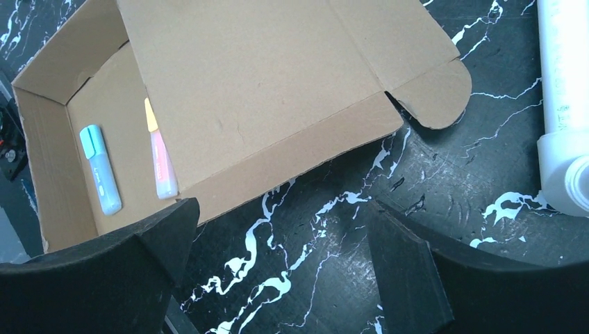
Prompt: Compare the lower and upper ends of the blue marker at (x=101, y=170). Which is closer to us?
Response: Lower.

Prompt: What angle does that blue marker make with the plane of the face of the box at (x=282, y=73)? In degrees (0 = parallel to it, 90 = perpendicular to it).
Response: 3°.

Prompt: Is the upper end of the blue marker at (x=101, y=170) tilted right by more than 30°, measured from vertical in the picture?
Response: No.

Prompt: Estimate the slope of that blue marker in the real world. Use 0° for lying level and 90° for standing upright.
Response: 3°.

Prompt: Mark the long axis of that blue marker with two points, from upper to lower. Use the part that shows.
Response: (x=87, y=125) and (x=115, y=213)

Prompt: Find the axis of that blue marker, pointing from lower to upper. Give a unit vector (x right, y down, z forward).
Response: x=-0.44, y=-0.86, z=0.26

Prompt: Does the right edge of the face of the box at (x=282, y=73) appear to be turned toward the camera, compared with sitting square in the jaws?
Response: Yes.

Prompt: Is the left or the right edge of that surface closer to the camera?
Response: Right.

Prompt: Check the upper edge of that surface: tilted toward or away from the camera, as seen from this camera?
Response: Away.

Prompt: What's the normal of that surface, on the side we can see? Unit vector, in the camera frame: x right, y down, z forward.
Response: x=-0.19, y=-0.25, z=-0.95

